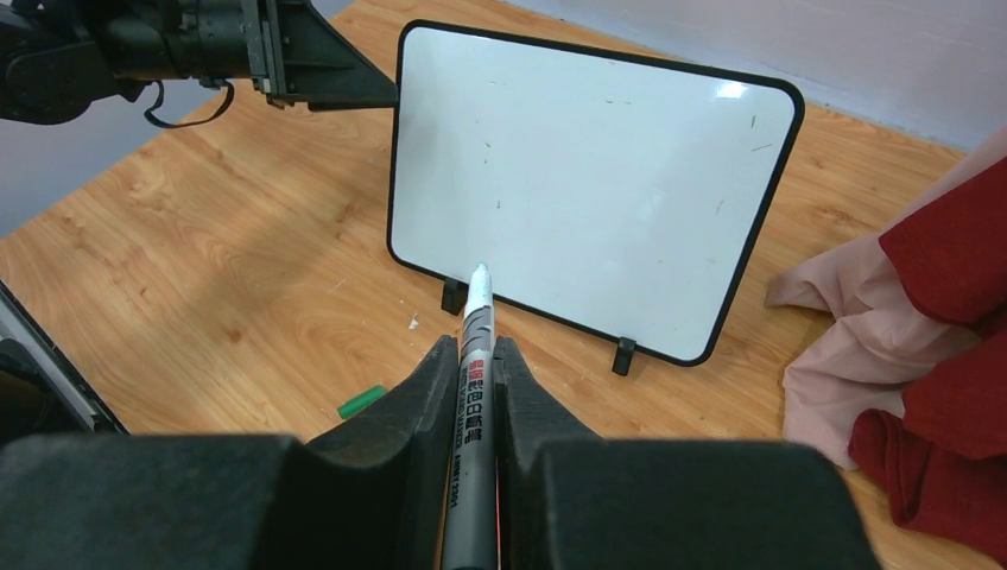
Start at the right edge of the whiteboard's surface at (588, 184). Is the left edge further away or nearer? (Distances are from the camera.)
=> Further away
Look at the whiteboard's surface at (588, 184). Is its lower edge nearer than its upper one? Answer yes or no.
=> No
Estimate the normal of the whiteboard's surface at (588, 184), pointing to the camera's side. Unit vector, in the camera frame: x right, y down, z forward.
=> (-0.42, 0.36, -0.83)
